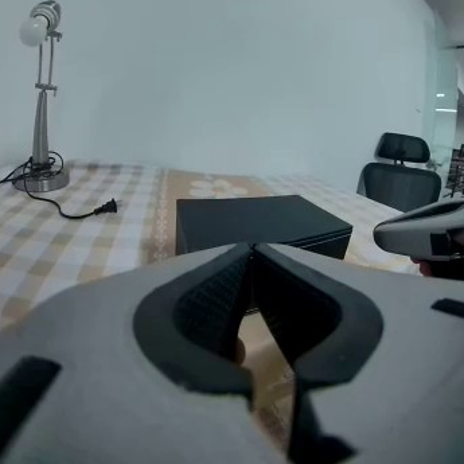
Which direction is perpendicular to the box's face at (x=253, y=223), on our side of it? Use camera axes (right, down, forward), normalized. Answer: x=0.10, y=-0.84, z=-0.53
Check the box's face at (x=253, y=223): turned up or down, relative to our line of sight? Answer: up
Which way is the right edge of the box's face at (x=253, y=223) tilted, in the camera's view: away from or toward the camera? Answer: away
